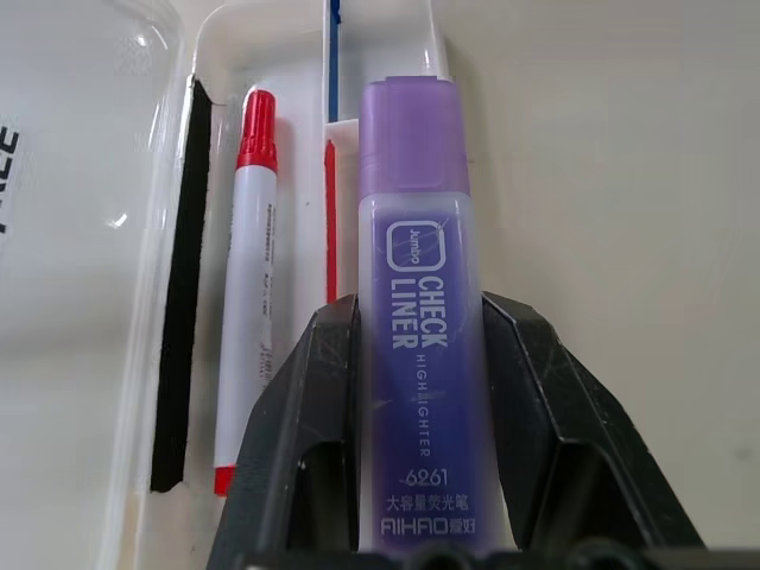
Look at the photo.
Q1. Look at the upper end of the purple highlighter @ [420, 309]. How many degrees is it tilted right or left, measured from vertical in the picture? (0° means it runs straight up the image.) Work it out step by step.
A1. Ends: upper [405, 76]; lower [435, 554]
Result: left by 4°

